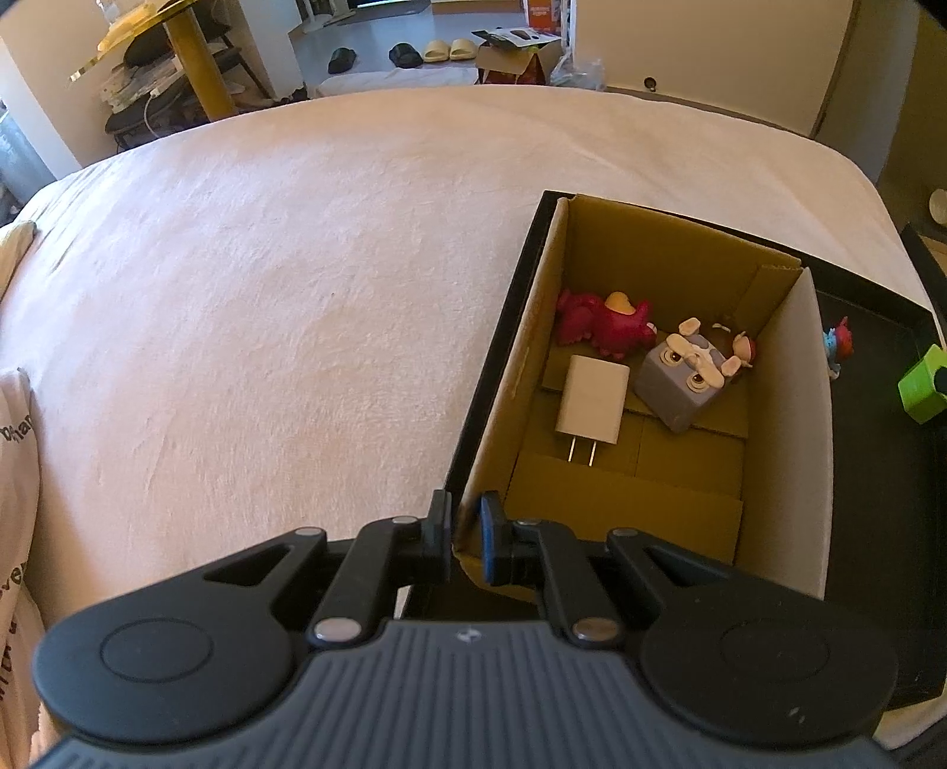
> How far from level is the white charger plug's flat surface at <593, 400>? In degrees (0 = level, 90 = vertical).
14°
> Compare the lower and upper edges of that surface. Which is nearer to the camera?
the lower edge
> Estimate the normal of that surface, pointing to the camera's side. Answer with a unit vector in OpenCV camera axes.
x=-0.12, y=-0.23, z=-0.97
